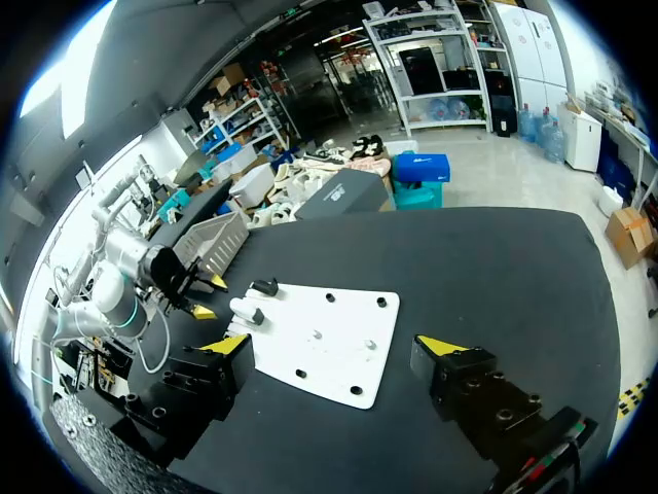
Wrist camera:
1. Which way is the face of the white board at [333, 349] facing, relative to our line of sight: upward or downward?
up
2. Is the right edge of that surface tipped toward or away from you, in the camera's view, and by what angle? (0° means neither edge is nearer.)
toward by 24 degrees
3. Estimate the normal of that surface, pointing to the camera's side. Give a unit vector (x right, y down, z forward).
[-0.40, -0.66, -0.63]
